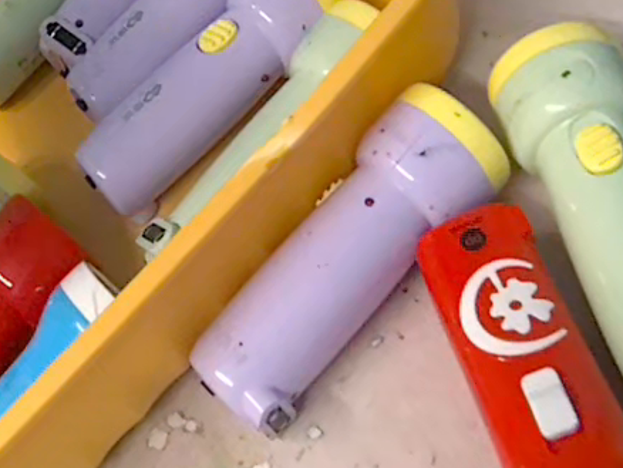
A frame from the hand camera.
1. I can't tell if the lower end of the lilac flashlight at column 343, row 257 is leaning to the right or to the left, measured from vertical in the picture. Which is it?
left
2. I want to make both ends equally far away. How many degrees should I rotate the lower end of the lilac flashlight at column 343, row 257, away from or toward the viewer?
turn it away from the viewer by 7 deg
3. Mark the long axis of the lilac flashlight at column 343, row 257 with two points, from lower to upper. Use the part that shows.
column 225, row 407 and column 463, row 105
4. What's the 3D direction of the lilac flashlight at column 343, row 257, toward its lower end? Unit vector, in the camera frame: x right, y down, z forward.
x=-0.64, y=0.76, z=-0.12
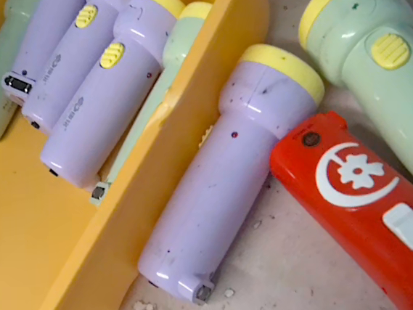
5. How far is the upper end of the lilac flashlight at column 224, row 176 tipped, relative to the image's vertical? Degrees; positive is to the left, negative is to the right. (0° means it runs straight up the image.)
-27
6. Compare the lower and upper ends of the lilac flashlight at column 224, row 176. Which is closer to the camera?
lower
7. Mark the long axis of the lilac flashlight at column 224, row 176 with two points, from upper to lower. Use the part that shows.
column 288, row 53 and column 164, row 291
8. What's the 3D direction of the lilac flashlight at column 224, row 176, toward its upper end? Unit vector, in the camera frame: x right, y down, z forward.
x=0.47, y=-0.87, z=0.16
